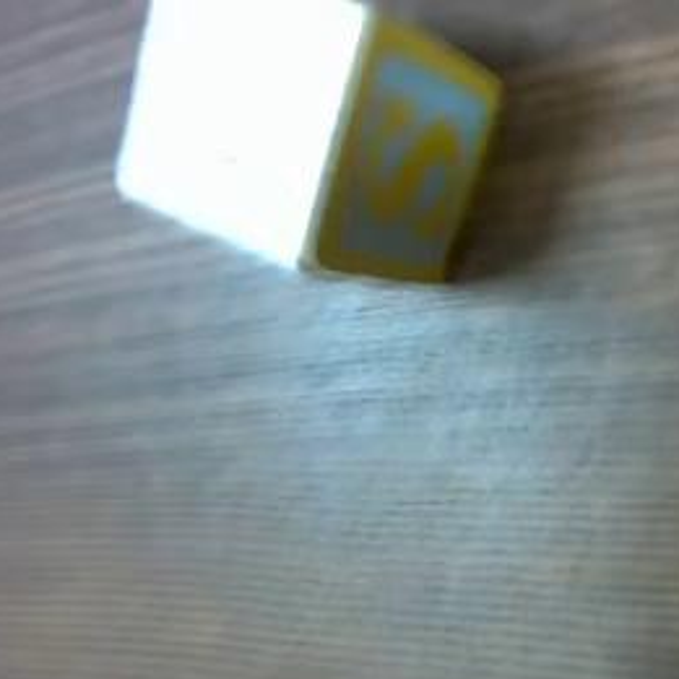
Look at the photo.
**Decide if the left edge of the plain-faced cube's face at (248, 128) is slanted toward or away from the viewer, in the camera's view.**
Away.

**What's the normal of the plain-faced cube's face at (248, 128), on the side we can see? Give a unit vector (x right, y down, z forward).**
(-0.64, 0.00, -0.77)

